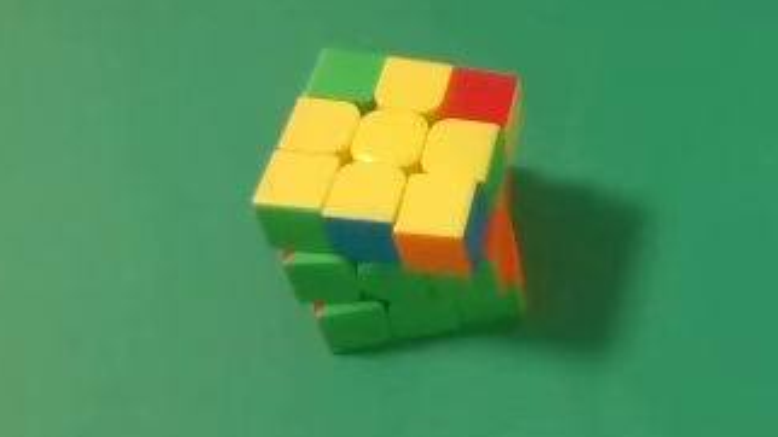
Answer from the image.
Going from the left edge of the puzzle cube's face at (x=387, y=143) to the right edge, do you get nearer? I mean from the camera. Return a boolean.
True
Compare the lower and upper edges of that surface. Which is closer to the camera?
The lower edge
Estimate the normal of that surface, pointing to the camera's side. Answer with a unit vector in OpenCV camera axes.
[-0.14, -0.60, -0.79]
